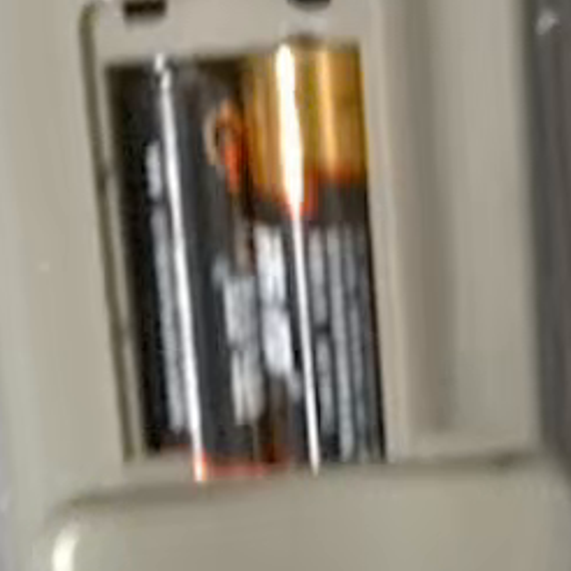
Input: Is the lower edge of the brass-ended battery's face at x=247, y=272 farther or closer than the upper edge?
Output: farther
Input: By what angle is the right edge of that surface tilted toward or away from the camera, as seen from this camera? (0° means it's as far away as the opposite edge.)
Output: 3 degrees toward the camera
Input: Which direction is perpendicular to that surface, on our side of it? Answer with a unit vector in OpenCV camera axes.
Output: x=-0.03, y=0.22, z=-0.97
